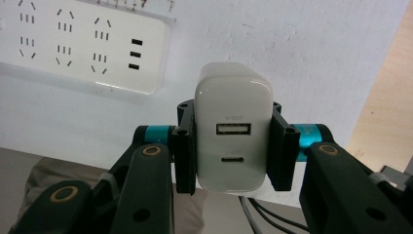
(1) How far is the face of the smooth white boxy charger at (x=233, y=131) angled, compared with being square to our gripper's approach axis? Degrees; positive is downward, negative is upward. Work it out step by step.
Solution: Normal (right, down, forward): (0.01, 0.29, -0.96)
Fingers: (-0.01, -0.31, 0.95)
Result: -1
